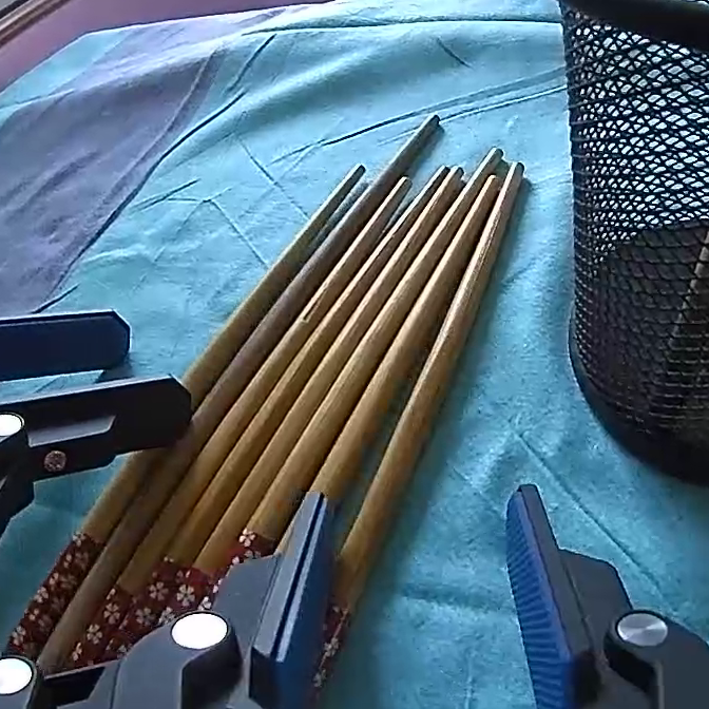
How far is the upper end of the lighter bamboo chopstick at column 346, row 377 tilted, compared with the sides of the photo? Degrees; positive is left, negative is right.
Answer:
-35
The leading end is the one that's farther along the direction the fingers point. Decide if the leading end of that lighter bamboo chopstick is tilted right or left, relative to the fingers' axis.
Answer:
Right
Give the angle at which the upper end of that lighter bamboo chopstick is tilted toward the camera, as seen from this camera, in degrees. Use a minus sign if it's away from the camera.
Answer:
-30
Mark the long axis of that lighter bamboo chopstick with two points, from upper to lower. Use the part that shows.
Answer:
column 487, row 180 and column 210, row 575
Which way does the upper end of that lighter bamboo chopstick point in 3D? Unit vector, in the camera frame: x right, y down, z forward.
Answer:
[0.51, -0.72, 0.47]
